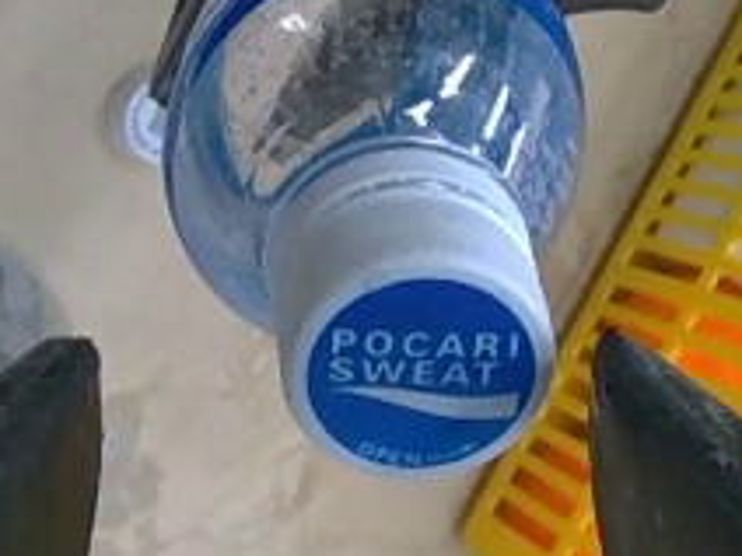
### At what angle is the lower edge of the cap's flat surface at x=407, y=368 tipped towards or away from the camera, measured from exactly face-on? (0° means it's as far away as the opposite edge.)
32 degrees away

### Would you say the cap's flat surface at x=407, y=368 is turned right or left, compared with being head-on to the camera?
Right

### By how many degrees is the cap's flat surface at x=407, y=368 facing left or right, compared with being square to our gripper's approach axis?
6 degrees right

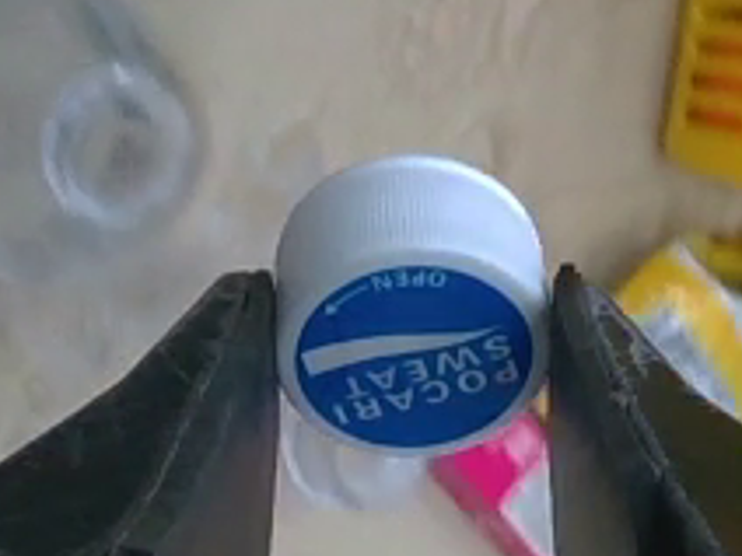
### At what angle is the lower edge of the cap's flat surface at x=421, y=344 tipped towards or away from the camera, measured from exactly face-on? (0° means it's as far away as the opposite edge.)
40 degrees away

